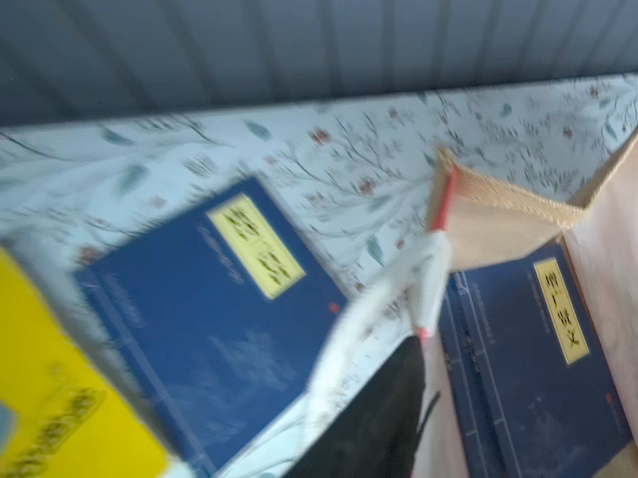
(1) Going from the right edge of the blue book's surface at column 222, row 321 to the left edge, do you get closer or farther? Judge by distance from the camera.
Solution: farther
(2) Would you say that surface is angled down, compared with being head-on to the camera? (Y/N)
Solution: N
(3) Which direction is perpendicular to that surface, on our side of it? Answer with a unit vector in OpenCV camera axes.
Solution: [-0.15, -0.31, -0.94]
